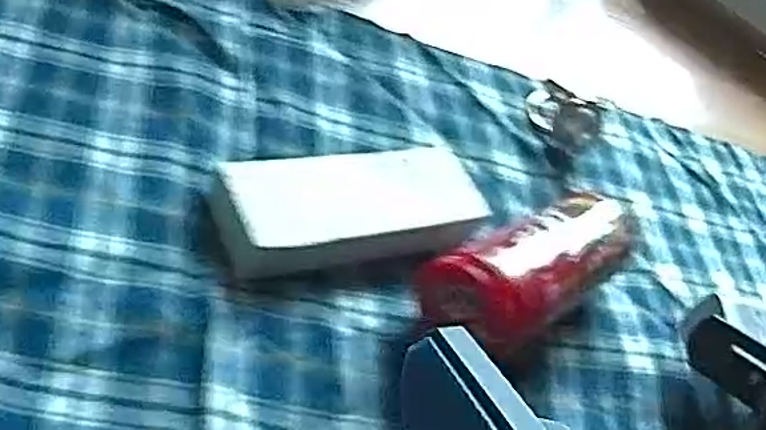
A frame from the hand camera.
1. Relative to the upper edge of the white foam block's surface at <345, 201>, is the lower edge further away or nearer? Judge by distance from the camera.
Nearer
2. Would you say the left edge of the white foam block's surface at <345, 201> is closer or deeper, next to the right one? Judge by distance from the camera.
Closer
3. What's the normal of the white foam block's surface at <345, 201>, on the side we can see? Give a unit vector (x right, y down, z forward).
x=0.47, y=-0.60, z=-0.64
